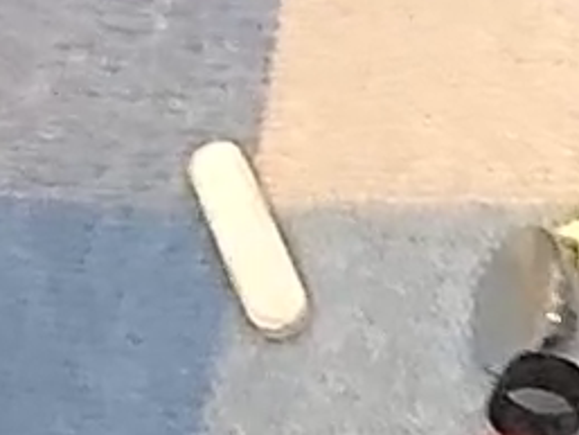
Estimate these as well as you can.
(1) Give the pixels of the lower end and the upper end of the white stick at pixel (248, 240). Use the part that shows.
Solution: (289, 338) and (207, 142)
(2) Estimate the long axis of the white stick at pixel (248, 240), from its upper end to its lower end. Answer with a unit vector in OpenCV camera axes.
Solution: [0.35, 0.79, -0.50]
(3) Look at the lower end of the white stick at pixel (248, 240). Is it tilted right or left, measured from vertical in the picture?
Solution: right
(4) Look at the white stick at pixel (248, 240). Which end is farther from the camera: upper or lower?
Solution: the upper end
